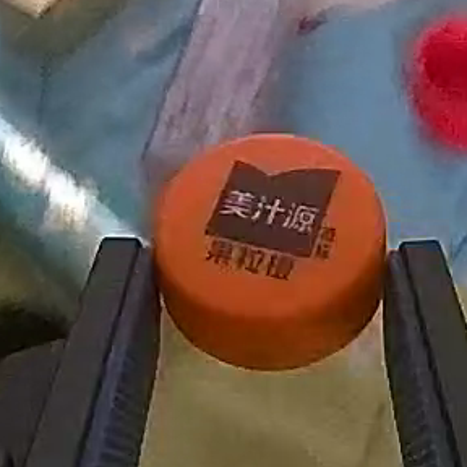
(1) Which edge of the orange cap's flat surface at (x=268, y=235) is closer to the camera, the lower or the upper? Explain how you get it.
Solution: Normal (right, down, forward): (-0.10, -0.51, -0.85)
Result: the lower edge
